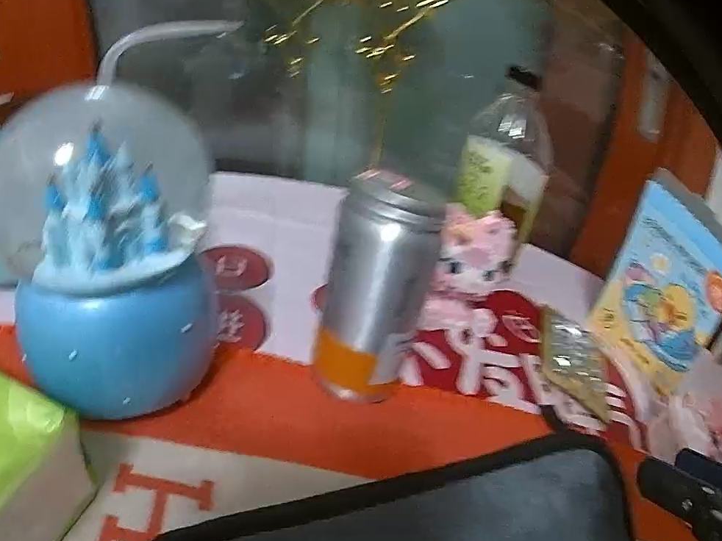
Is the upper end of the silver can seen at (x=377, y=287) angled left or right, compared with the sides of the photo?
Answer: Right.
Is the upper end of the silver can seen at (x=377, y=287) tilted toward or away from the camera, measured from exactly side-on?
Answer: Toward the camera.
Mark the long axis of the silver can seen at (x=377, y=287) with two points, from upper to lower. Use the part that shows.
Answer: (x=395, y=173) and (x=351, y=400)
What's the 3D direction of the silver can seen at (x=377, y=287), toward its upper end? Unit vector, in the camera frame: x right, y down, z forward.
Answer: x=0.19, y=-0.91, z=-0.36
